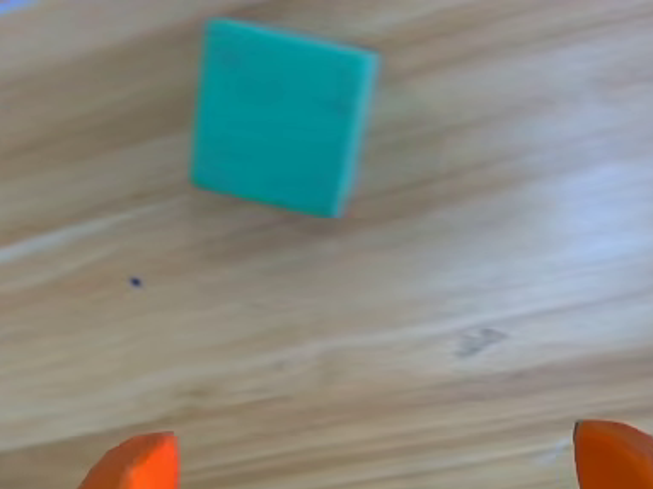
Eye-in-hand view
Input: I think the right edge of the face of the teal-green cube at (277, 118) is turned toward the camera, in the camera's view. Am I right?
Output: yes
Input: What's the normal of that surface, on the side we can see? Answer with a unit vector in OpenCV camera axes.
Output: x=-0.14, y=0.25, z=-0.96
